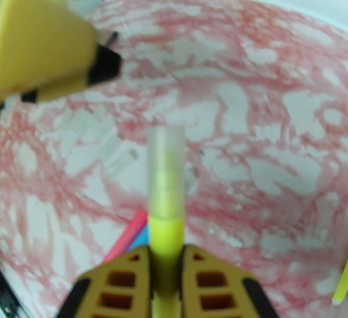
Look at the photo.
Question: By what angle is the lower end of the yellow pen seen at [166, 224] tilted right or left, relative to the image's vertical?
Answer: right by 1 degree

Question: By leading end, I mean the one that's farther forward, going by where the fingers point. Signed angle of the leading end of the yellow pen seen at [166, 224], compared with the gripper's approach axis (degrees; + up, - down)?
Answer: 66

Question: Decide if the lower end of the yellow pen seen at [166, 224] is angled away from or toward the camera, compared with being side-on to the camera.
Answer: away from the camera

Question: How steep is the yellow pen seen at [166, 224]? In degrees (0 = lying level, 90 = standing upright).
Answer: 26 degrees

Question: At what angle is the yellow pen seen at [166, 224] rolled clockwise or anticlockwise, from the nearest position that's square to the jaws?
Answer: 0 degrees

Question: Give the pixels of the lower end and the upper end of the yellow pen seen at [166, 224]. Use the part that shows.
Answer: [167, 317] and [165, 126]

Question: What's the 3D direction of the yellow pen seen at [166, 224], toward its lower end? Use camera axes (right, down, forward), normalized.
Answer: [0.01, 1.00, 0.09]

